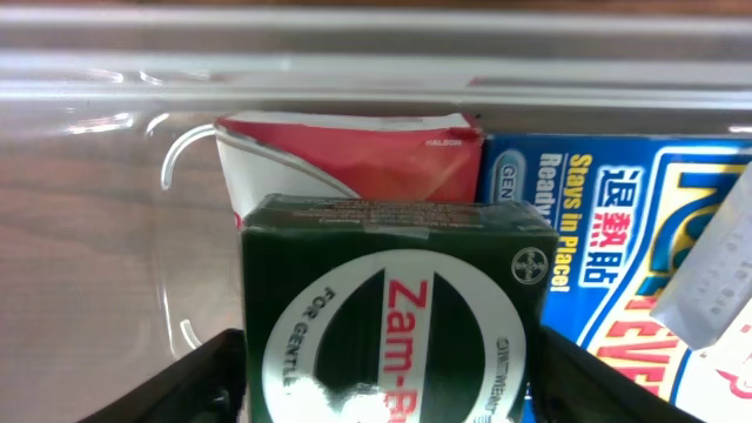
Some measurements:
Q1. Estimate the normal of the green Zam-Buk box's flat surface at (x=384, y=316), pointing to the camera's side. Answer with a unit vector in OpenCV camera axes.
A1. x=0.07, y=0.21, z=-0.97

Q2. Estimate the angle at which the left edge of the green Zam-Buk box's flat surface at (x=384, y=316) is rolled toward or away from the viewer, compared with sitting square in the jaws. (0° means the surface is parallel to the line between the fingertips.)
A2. 5 degrees toward the viewer.

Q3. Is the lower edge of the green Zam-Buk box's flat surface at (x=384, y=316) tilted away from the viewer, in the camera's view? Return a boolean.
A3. True

